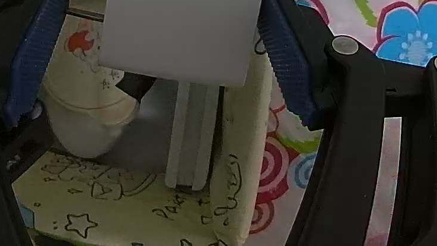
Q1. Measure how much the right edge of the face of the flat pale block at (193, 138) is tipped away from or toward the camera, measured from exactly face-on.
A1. 4° toward the camera

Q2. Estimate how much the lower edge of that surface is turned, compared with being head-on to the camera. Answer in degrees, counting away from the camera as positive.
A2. 12

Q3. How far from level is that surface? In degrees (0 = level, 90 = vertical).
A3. 1°

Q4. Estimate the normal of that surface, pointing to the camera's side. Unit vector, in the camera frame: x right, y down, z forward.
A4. [0.00, 0.17, -0.99]

